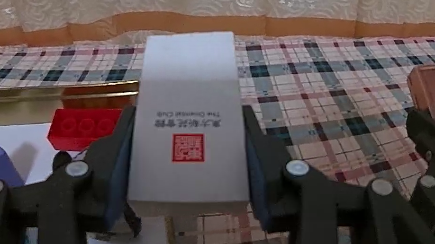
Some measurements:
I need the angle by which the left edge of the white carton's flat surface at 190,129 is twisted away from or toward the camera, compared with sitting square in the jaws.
0 degrees
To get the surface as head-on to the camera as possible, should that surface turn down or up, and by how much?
turn it 26 degrees down
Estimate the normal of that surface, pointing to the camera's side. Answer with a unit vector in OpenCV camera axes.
x=0.10, y=-0.47, z=-0.88
